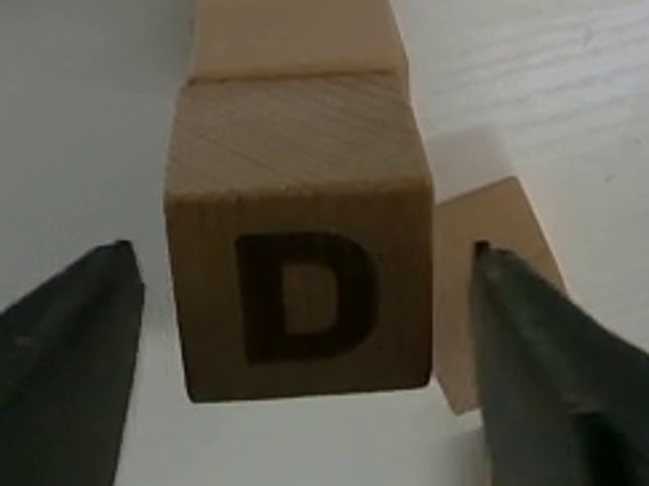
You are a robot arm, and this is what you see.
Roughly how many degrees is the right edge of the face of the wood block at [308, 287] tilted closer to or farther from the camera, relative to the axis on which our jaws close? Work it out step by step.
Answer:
Normal (right, down, forward): [0.05, 0.51, -0.86]
Line between the fingertips: [1.00, -0.01, -0.02]
Result: farther from the camera by 4°
